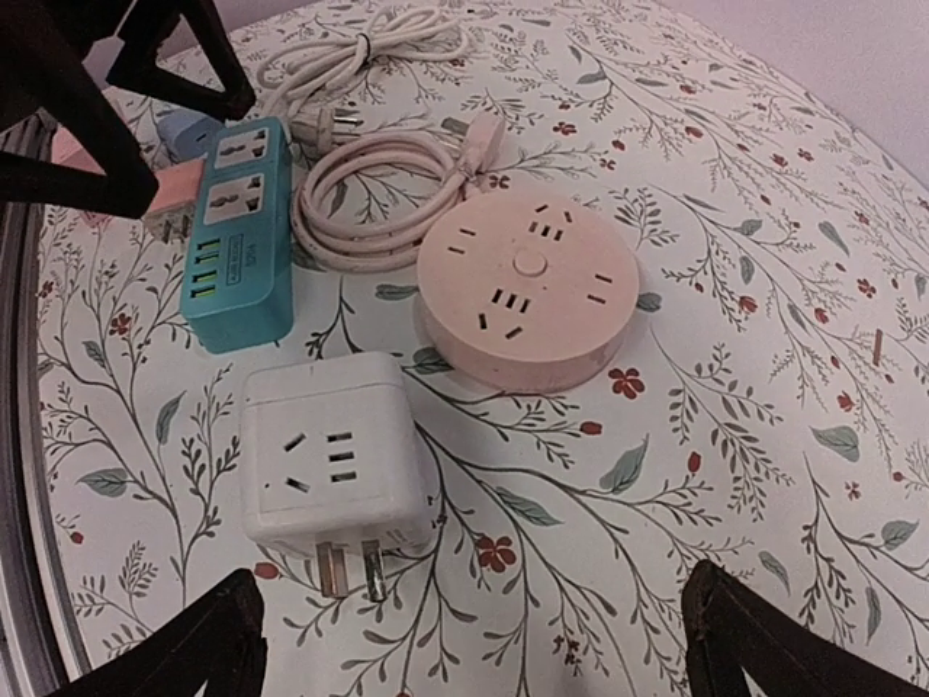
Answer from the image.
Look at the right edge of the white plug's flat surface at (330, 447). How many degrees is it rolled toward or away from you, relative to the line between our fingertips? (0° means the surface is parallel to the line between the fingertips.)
2° away from me

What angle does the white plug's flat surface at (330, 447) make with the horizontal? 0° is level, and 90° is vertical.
1°

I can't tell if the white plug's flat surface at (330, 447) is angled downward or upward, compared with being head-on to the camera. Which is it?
Upward

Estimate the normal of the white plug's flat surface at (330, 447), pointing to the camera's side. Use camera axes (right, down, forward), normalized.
x=0.01, y=-0.52, z=-0.86

